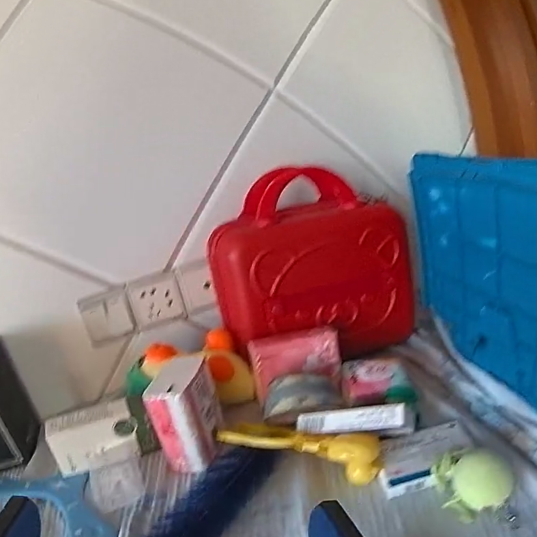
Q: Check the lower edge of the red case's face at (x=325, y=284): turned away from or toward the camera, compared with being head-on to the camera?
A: Away from the camera
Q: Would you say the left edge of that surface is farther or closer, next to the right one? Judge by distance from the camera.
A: Closer
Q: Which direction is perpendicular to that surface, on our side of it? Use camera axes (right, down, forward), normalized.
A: (0.27, 0.17, -0.95)
